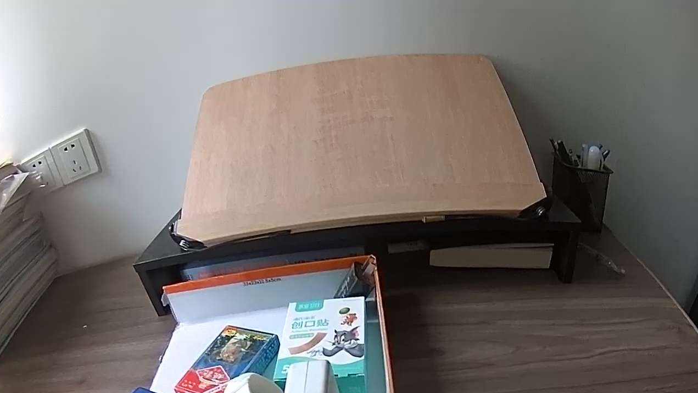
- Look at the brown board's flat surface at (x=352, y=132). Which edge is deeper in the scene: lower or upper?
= the upper edge
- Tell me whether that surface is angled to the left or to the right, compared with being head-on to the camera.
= to the left
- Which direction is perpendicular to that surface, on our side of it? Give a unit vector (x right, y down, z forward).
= x=-0.12, y=-0.55, z=-0.82
